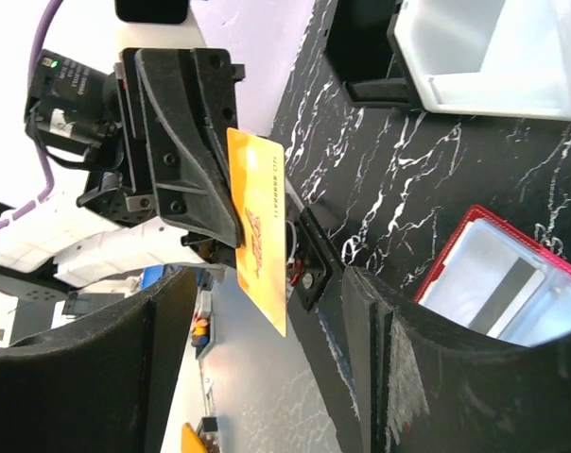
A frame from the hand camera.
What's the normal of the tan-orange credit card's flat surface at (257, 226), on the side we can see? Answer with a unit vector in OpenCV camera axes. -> (-0.87, 0.19, -0.45)
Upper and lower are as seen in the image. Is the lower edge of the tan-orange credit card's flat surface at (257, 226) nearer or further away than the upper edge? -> further away
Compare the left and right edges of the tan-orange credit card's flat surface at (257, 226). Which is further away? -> left
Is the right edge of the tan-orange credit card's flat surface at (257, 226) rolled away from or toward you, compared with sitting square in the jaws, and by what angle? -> 62° toward
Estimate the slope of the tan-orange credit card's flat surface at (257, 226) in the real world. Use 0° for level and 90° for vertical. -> 20°
